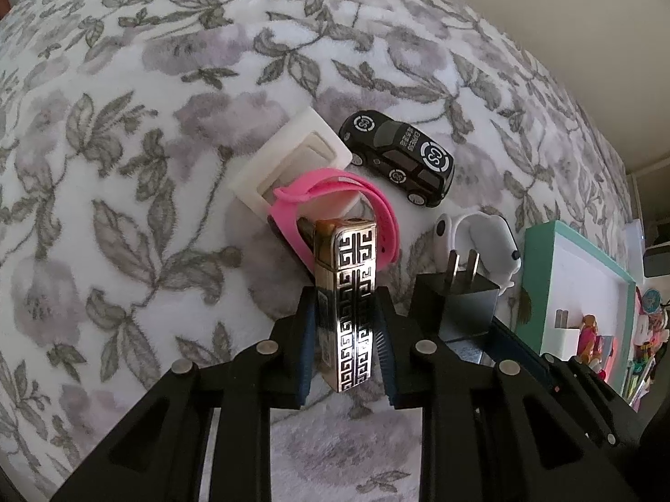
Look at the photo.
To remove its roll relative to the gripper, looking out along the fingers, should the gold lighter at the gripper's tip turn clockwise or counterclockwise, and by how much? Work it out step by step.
Ends: upper (345, 218); lower (347, 391)
Axis, lower to upper (right, down, forward): (-0.02, -0.95, -0.30)
Fingers: (0.01, -0.36, 0.93)
Result: Turn it clockwise by 1 deg
